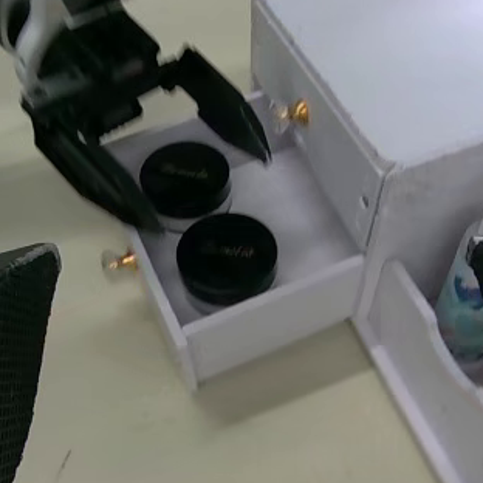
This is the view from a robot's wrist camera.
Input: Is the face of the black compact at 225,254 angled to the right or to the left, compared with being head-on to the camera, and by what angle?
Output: left by 7°
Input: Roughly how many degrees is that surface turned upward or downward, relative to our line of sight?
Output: up by 34°
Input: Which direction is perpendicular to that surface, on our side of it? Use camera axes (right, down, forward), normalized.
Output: [-0.08, -0.57, -0.82]
